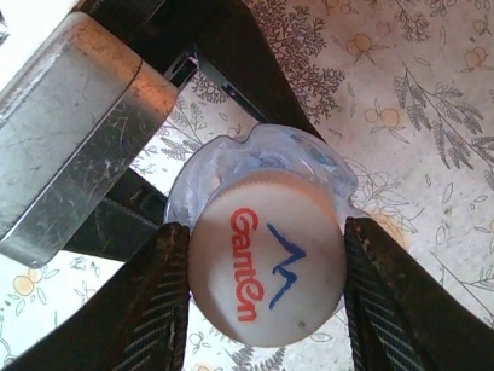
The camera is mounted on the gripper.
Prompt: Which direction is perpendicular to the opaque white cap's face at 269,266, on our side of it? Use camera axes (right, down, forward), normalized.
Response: (-0.05, 0.23, -0.97)

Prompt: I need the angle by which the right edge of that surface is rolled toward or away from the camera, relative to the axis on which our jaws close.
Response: toward by 1 deg

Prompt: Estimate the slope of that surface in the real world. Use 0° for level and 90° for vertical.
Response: 5 deg

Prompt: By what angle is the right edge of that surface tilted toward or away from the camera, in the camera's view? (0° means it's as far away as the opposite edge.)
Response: 0 deg

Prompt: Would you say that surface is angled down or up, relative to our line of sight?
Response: down

